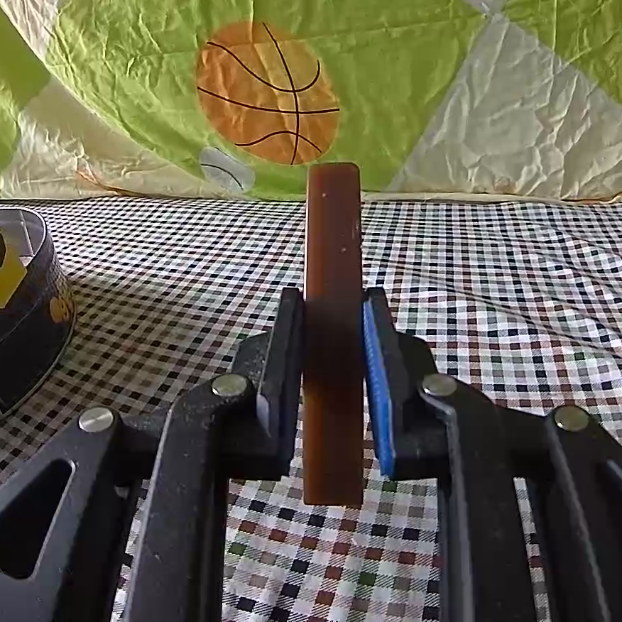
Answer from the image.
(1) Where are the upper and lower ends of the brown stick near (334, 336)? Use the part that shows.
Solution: (336, 163) and (331, 505)
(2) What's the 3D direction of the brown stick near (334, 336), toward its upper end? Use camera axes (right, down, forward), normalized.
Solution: [0.03, -0.99, 0.16]
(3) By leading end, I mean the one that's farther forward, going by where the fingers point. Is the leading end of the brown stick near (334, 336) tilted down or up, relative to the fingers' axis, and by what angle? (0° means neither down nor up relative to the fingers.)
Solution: 50 degrees up
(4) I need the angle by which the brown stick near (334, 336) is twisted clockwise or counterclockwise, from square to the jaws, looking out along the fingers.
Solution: 1 degree clockwise
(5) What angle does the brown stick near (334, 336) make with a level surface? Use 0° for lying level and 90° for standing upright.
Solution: 45 degrees
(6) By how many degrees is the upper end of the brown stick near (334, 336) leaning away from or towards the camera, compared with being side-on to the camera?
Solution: 7 degrees away from the camera
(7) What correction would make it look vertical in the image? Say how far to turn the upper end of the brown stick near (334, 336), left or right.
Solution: Turn it 1 degree left
